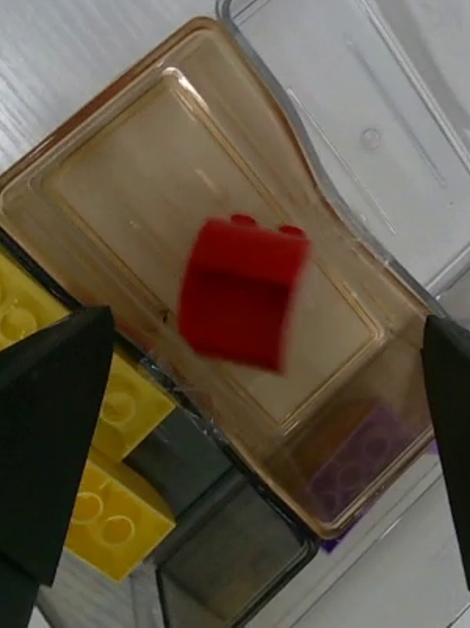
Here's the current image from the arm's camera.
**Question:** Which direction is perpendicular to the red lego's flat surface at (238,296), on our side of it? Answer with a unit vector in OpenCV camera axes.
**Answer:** (0.24, 0.24, -0.94)

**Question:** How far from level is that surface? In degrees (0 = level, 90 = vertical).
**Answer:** 1°

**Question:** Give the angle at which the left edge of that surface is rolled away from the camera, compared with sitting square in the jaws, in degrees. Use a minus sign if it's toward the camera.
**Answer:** -19

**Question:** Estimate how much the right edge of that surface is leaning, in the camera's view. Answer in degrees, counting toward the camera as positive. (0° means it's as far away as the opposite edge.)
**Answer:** -14

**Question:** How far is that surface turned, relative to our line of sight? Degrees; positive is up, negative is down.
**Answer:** -13

